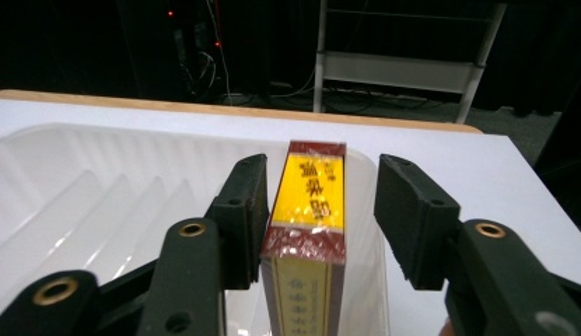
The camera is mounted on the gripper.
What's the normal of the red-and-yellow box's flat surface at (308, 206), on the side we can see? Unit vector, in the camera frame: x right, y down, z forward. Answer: [-0.05, -0.75, -0.65]
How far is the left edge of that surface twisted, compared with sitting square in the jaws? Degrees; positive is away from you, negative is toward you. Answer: 3
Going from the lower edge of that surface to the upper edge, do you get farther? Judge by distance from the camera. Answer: yes
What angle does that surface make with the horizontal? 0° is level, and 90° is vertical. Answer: 4°
